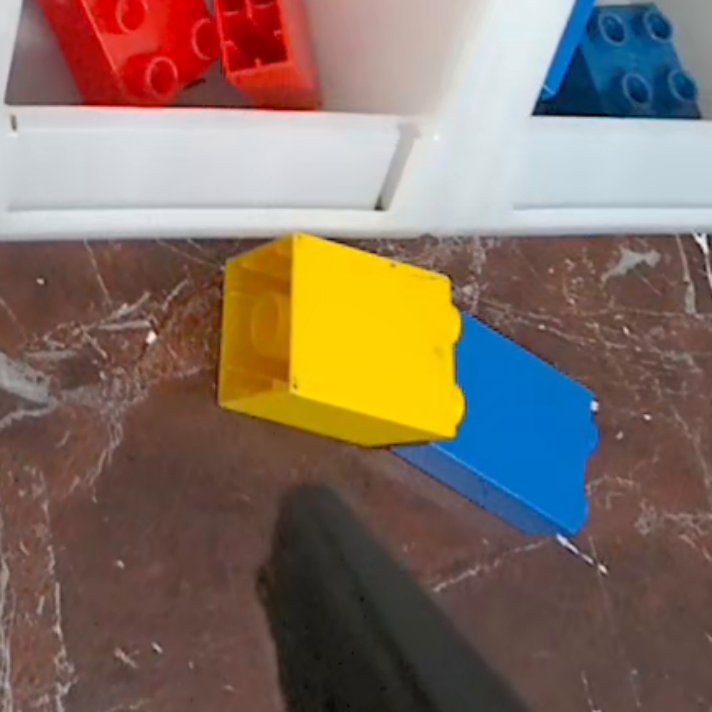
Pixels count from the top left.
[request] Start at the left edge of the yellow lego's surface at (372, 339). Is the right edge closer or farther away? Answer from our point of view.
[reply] Farther away.
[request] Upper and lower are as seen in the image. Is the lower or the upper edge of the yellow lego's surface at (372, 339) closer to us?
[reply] The lower edge.
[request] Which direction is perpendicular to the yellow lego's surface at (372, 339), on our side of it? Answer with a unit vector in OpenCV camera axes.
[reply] (0.55, -0.15, -0.82)
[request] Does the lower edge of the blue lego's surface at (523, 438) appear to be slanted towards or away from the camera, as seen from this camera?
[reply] Towards.
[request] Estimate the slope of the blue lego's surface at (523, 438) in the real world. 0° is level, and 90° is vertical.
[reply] 0 degrees.
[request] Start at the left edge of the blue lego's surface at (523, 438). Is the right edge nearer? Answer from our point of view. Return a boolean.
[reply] False
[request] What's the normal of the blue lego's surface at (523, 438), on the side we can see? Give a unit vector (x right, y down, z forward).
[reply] (0.56, -0.15, -0.82)
